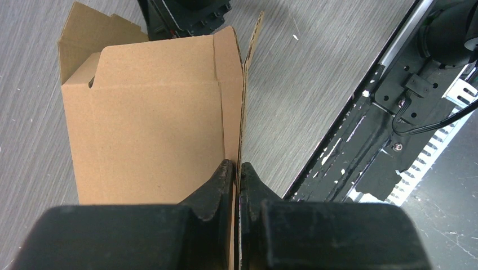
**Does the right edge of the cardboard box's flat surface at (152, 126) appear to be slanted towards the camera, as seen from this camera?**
Yes.

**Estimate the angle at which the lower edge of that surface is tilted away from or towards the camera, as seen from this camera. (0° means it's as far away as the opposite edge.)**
3 degrees away.

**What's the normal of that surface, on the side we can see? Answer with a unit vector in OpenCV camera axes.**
x=-0.22, y=0.08, z=-0.97

